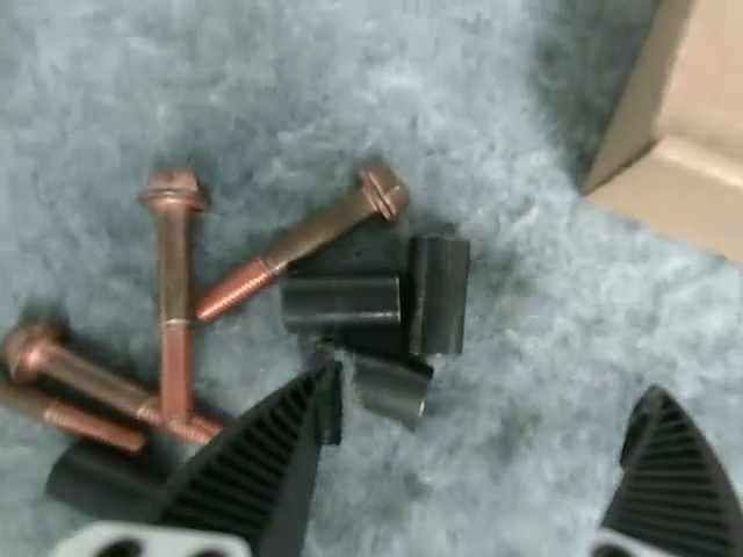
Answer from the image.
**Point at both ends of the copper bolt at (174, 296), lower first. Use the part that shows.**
(176, 423) and (173, 170)

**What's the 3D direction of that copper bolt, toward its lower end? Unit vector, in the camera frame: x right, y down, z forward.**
(0.05, 0.99, -0.10)

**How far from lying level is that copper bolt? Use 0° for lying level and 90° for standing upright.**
2°

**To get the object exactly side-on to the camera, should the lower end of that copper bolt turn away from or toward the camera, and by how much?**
turn it away from the camera by 5°

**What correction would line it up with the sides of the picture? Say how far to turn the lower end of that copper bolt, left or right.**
turn it left by 1°

